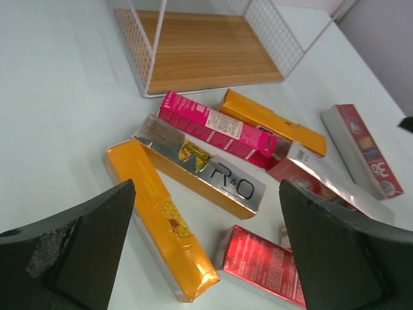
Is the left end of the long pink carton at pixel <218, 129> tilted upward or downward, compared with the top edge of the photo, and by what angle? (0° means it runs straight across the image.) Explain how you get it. Ends: left <161, 103>; right <274, 155>
Result: upward by 25 degrees
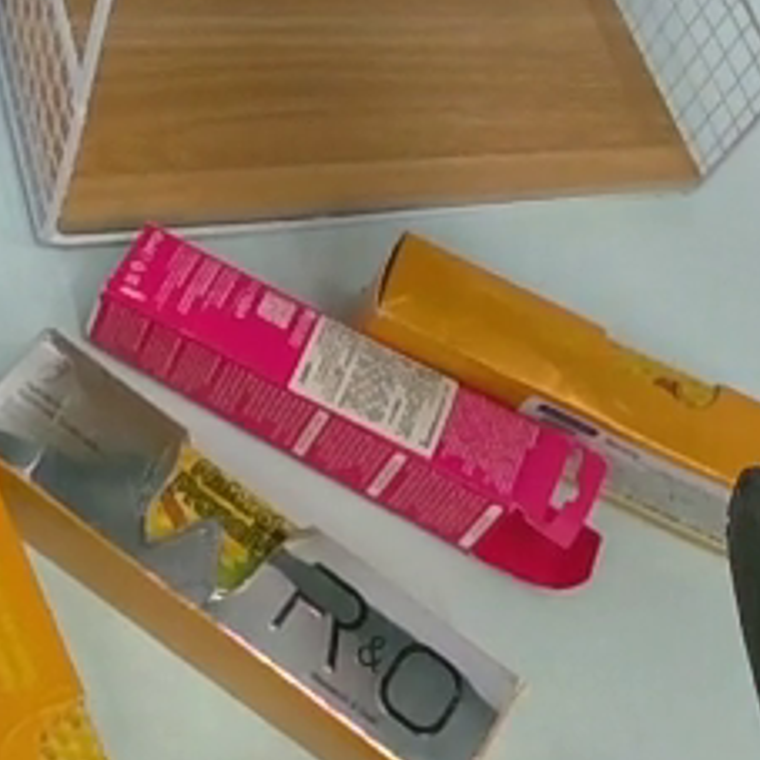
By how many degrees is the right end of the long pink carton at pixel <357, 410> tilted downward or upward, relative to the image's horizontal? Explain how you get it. Ends: right <606, 543>; left <110, 277>
Result: downward by 28 degrees
